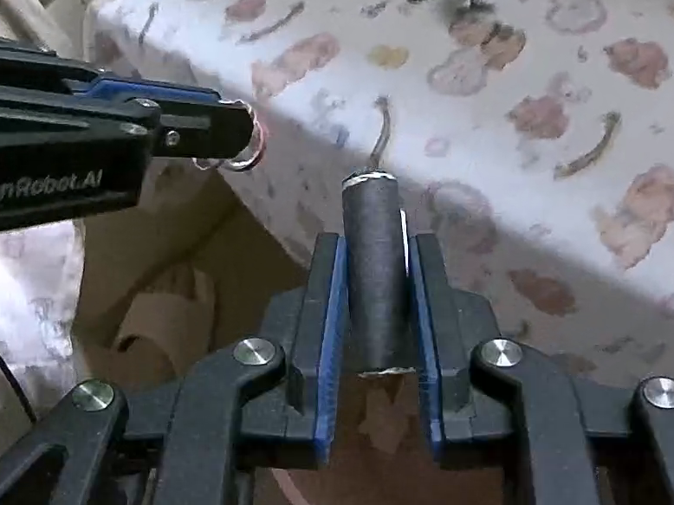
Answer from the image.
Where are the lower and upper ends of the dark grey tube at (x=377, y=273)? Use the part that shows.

(x=384, y=374) and (x=371, y=170)

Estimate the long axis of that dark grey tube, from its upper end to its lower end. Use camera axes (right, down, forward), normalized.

x=0.02, y=0.95, z=-0.30

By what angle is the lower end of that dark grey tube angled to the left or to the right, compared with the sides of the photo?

right by 3°

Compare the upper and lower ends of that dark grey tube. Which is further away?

upper

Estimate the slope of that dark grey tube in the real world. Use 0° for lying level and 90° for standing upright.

7°

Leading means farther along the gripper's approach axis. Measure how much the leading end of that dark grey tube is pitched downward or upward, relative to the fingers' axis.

up by 43°

